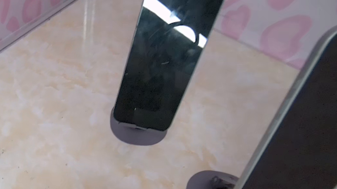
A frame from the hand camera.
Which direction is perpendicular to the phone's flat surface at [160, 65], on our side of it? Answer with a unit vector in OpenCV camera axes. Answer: x=0.11, y=0.15, z=-0.98
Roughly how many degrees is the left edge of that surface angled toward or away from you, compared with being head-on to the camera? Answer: 5° toward
